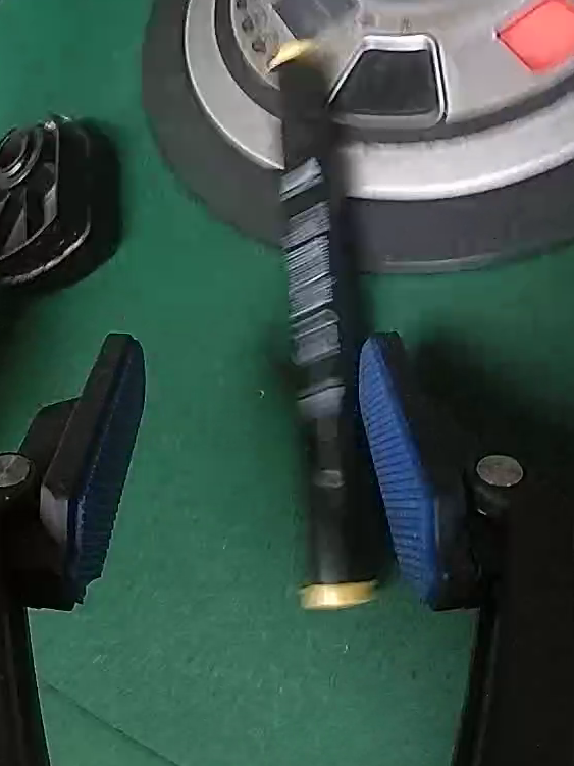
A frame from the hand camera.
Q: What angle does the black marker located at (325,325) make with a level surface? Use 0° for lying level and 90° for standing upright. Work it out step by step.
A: Ends: upper (295,41); lower (345,607)
Axis, lower to upper (right, down, forward): [-0.06, -0.96, 0.26]
Up: [-0.44, -0.18, -0.88]
Result: 2°.
